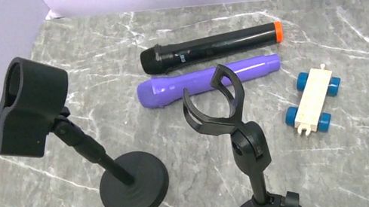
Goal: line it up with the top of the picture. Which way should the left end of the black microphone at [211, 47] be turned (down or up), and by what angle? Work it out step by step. Ends: left [141, 64]; right [282, 31]
Result: Turn it 13 degrees up.
